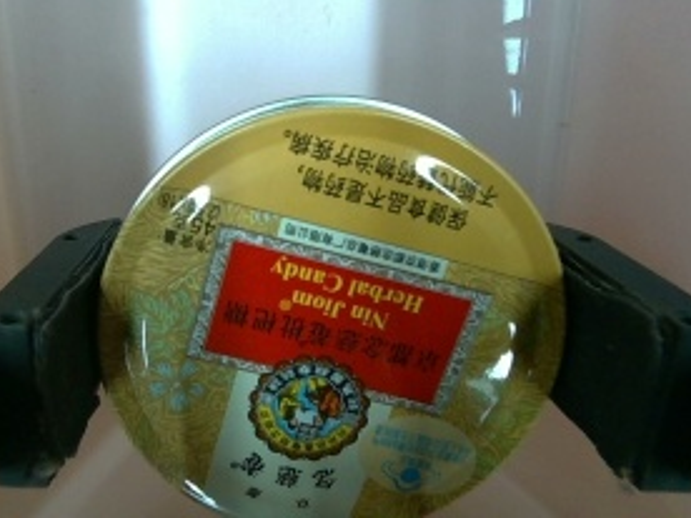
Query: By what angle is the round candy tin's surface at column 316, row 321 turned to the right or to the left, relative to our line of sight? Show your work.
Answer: Normal (right, down, forward): x=0.13, y=0.30, z=-0.94
Result: 5 deg right
